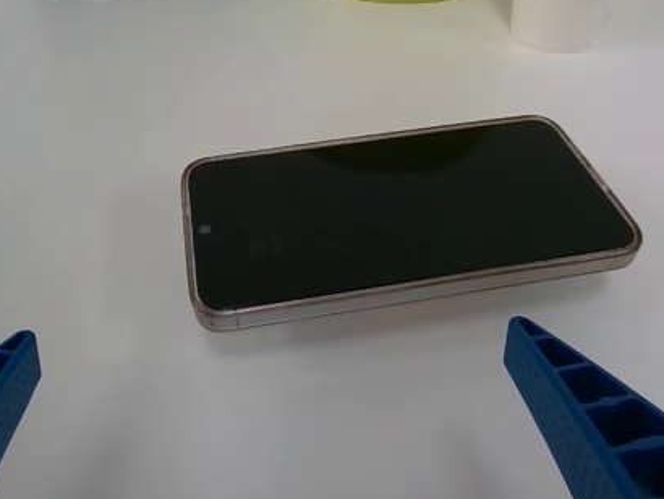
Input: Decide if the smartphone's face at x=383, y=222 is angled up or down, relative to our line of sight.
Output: up
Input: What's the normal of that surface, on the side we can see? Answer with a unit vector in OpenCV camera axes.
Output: (0.03, -0.64, -0.77)
